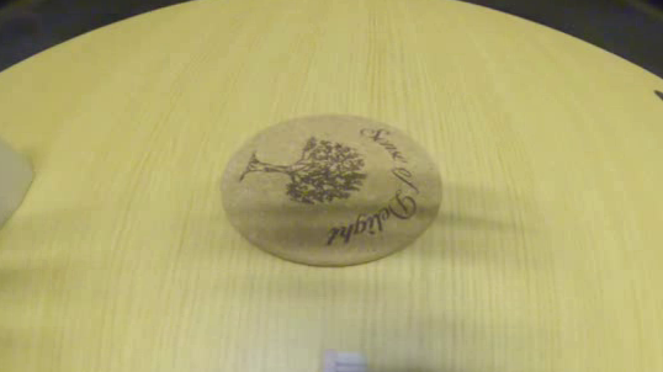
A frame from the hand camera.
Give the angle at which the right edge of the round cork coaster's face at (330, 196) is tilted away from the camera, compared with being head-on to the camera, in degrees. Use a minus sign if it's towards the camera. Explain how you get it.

Normal (right, down, forward): [0.00, -0.59, -0.80]
Result: 0

